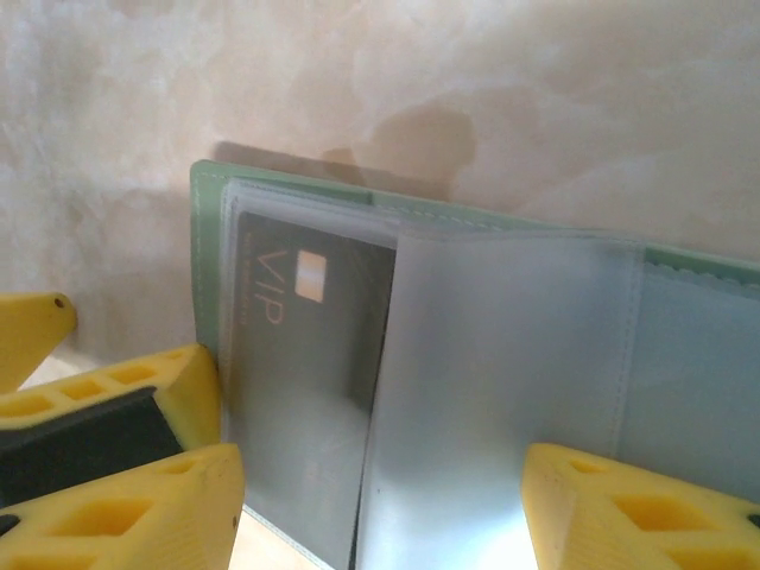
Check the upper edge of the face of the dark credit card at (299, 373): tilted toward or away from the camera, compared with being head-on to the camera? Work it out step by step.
Normal (right, down, forward): (-0.57, 0.13, -0.81)
Result: toward
